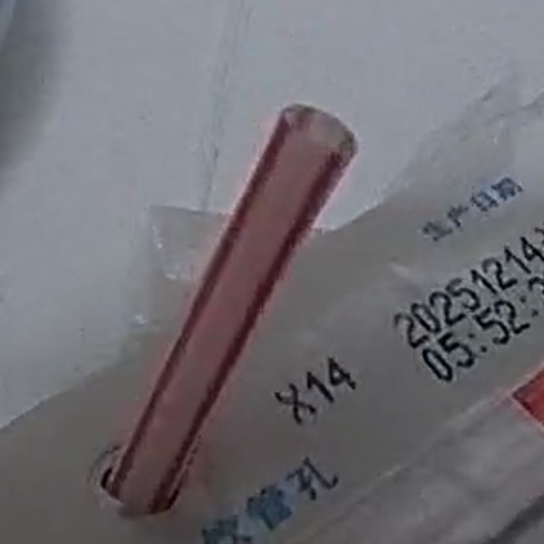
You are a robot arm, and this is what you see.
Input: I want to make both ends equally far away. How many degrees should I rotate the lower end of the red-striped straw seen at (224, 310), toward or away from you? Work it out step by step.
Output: Ends: lower (128, 511); upper (324, 112)
Axis, upper to lower (right, down, forward): x=-0.40, y=0.79, z=0.46
Result: turn it toward me by 31 deg
